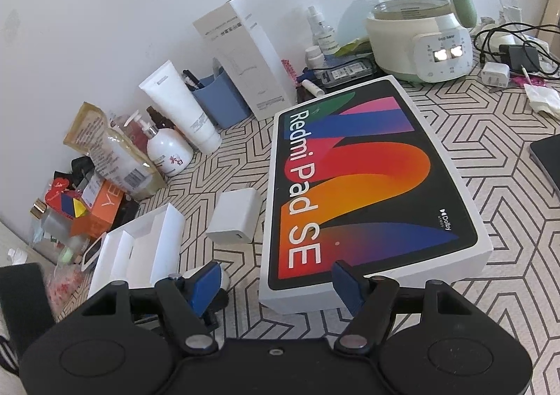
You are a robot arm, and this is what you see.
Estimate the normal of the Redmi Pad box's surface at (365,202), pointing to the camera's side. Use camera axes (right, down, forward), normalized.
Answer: (-0.44, -0.61, -0.66)
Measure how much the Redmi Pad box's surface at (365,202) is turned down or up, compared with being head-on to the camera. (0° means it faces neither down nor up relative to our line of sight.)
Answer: Up by 38 deg.
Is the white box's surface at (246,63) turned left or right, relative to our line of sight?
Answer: Left.
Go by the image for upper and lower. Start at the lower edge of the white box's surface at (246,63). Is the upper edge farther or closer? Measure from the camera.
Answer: Closer.
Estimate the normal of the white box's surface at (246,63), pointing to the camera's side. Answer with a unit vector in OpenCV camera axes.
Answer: (-0.14, 0.78, -0.61)
